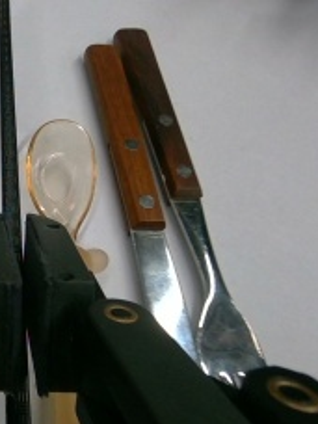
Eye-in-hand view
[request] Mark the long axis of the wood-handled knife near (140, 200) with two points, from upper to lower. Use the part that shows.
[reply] (99, 43) and (181, 361)
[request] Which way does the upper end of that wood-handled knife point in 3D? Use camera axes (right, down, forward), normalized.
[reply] x=-0.23, y=-0.90, z=0.37
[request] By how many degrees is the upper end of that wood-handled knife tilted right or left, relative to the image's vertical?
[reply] Left by 15 deg
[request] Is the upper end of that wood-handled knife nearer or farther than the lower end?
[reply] Farther
